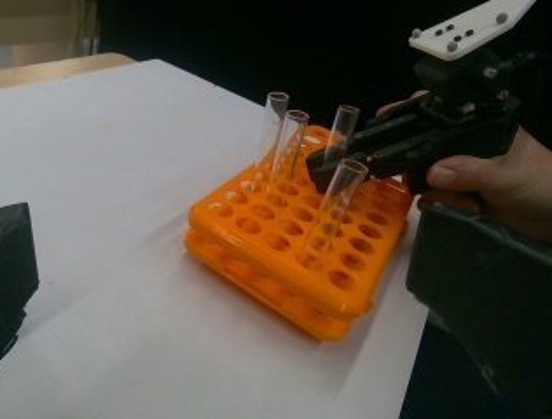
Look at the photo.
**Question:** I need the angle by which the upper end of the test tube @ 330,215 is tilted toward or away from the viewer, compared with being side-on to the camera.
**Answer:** toward by 29 degrees

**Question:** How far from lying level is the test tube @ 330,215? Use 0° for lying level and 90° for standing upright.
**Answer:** 87 degrees

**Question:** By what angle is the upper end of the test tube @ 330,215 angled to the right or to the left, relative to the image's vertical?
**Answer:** right by 26 degrees

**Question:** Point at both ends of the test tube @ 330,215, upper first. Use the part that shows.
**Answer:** 356,161 and 305,267

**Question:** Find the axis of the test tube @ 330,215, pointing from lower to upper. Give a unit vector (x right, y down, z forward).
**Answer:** [0.30, -0.81, -0.50]

